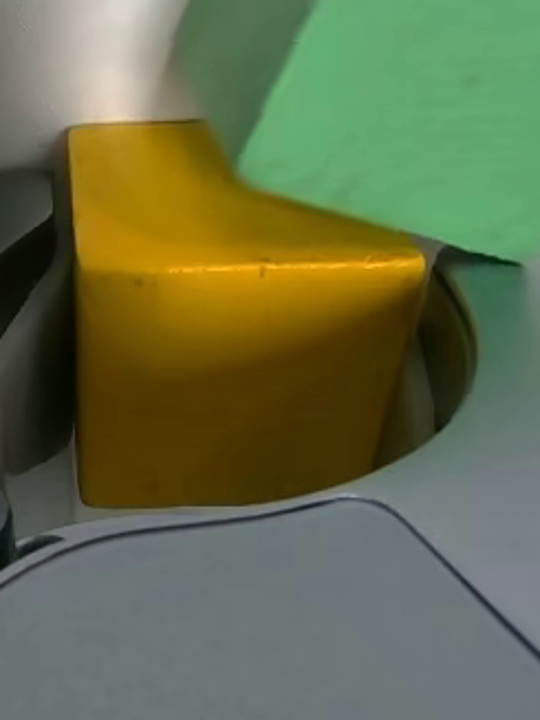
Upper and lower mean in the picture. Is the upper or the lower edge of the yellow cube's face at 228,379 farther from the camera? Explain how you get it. Normal (right, down, forward): x=0.18, y=0.59, z=-0.78
Result: Lower.
